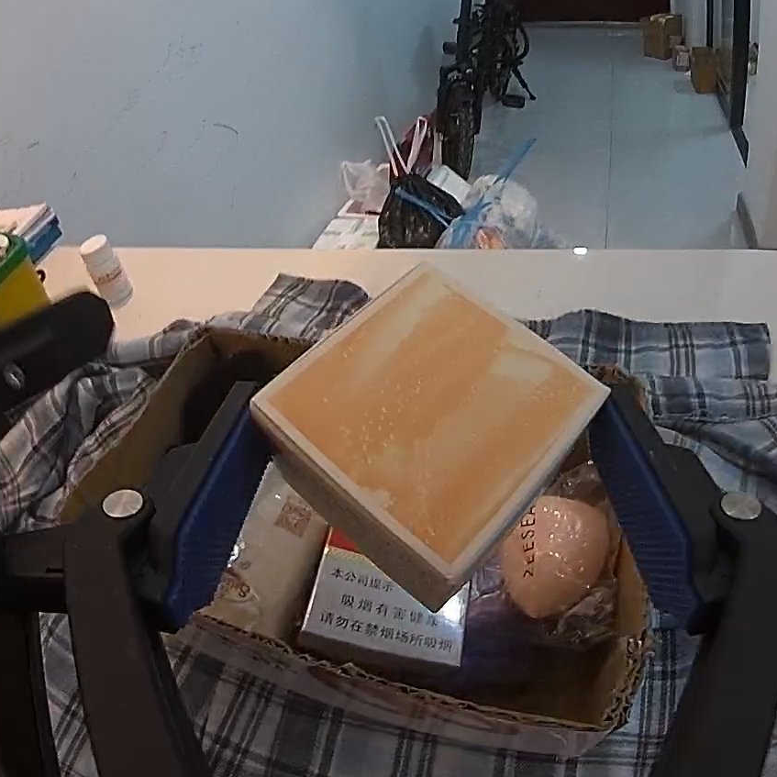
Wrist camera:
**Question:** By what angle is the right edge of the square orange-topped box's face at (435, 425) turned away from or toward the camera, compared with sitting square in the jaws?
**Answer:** Away from the camera by 2°.

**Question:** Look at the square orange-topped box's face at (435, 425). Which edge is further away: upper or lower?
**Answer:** The upper edge.

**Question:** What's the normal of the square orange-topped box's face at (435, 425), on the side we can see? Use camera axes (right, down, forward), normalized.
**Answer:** [-0.02, -0.44, -0.90]

